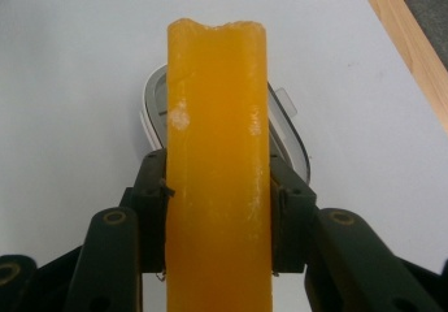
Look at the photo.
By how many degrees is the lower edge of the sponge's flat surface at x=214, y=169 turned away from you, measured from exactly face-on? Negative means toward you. -1
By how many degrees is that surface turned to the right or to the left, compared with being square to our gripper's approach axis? Left by 6 deg
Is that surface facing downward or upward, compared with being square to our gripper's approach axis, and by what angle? Up by 22 deg
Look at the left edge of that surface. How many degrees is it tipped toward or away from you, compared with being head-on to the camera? Toward by 1 deg
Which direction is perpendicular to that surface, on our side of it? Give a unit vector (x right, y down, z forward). (0.05, -0.07, -1.00)
